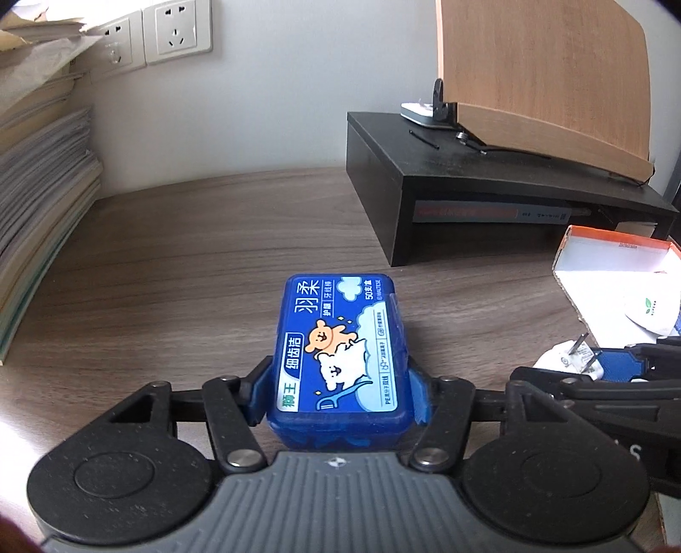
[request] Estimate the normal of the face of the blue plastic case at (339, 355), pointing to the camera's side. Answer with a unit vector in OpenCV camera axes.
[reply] [0.01, -0.72, -0.69]
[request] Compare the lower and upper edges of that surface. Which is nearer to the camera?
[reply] Lower.
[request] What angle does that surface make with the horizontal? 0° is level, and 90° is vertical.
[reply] 2°.
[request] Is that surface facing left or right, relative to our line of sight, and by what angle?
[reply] 1° right.
